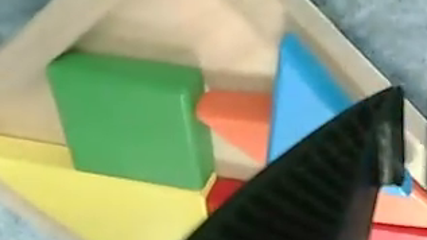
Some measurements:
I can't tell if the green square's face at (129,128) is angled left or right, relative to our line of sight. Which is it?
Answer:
left
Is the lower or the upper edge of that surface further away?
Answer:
the lower edge
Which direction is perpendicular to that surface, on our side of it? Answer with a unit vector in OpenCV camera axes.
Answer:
x=-0.38, y=0.64, z=-0.67
